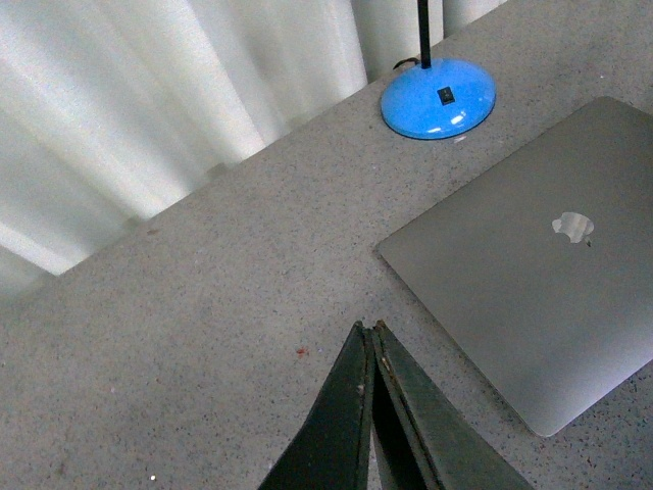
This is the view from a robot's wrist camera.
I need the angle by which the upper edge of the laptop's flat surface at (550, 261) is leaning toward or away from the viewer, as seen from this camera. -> 32° away
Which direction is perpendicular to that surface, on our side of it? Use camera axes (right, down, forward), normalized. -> x=-0.26, y=-0.56, z=-0.79
